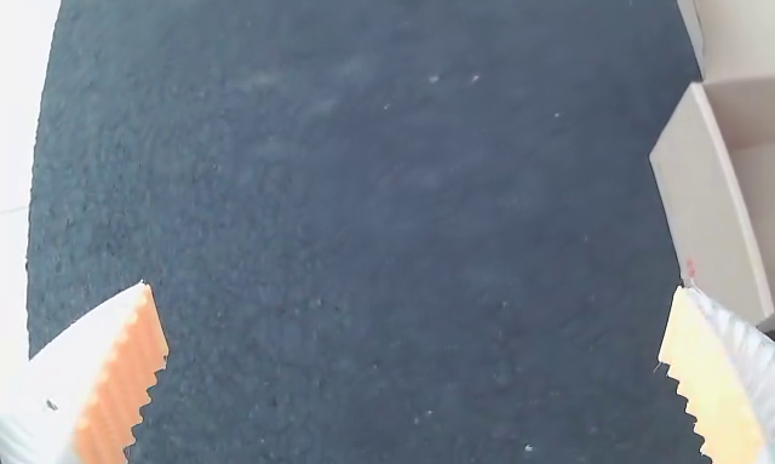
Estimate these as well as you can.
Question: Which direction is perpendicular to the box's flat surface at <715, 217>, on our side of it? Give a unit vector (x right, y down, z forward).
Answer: [-0.98, 0.17, 0.02]

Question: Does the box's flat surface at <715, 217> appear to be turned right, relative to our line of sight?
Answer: no

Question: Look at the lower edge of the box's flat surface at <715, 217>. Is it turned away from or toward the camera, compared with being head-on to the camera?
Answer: away

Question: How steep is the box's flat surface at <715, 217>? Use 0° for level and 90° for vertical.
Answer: 89 degrees

